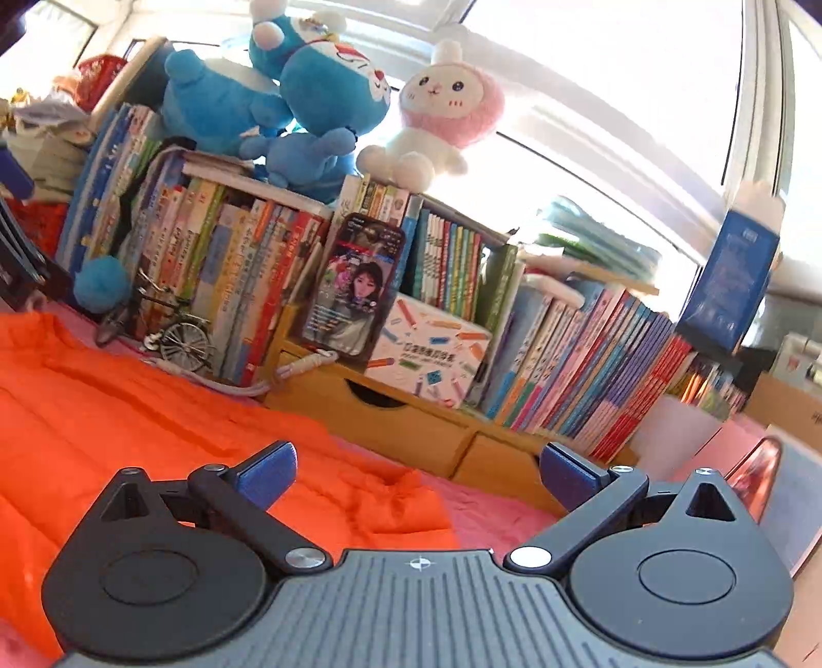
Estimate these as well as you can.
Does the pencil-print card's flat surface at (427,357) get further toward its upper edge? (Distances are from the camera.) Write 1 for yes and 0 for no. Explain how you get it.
Normal (right, down, forward): x=0.09, y=0.19, z=-0.98
Result: 0
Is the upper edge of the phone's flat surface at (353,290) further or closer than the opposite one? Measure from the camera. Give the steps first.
Normal (right, down, forward): x=0.15, y=-0.12, z=-0.98
Result: further
